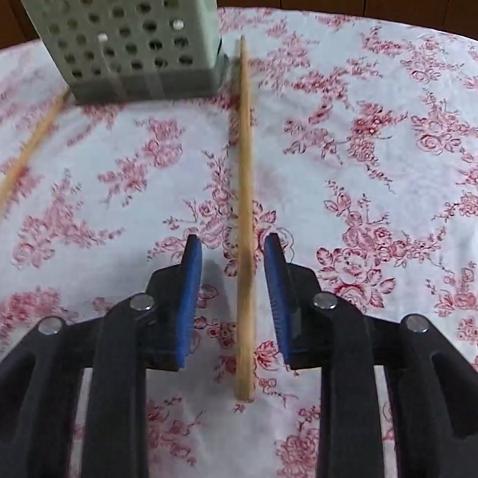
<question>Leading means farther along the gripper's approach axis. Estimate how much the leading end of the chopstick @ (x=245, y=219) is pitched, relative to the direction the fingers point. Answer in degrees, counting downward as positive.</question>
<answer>-39</answer>
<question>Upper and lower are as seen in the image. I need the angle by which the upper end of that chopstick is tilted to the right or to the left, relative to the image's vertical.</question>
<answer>0 deg</answer>
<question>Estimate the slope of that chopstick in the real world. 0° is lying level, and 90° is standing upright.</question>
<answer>2 deg</answer>
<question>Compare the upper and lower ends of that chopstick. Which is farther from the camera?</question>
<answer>upper</answer>
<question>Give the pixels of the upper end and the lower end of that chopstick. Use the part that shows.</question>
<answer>(x=243, y=35) and (x=244, y=400)</answer>
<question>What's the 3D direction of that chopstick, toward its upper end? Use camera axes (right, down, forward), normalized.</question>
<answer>x=0.01, y=-0.92, z=0.40</answer>
